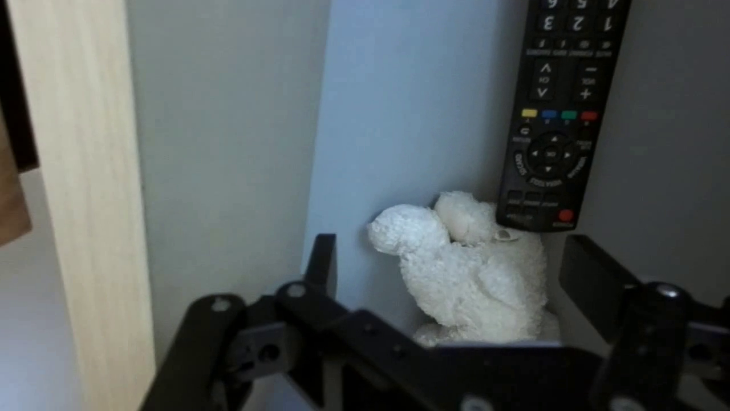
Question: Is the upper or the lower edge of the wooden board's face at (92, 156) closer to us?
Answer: The upper edge

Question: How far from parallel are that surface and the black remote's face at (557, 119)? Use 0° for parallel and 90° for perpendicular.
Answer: 14°

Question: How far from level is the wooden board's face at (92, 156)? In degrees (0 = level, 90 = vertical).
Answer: 13°

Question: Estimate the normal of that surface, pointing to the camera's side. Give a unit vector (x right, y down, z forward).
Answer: (0.03, 0.49, -0.87)

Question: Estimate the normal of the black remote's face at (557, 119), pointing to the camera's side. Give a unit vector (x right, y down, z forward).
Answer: (-0.16, 0.36, -0.92)

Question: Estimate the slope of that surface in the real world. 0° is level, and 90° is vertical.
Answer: 1°

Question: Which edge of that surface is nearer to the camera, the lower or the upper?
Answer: The upper edge

